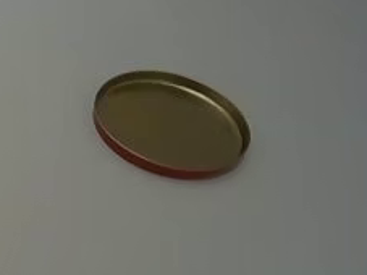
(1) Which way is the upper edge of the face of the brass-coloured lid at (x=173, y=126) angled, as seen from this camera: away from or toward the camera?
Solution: away
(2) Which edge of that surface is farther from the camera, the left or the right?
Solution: right
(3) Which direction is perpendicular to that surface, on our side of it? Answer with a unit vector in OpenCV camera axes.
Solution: (0.36, -0.67, -0.65)
